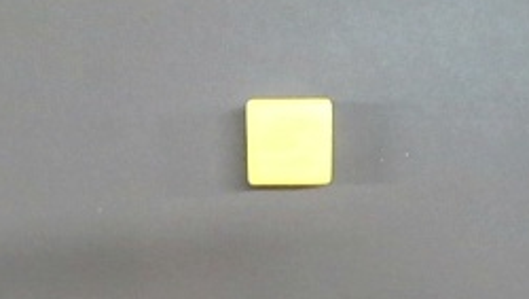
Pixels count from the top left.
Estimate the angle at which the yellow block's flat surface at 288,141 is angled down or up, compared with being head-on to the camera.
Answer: down by 1 degree
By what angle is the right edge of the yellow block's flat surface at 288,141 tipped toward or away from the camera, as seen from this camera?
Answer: toward by 1 degree
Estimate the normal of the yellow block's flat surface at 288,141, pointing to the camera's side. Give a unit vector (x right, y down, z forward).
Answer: (-0.04, 0.03, -1.00)
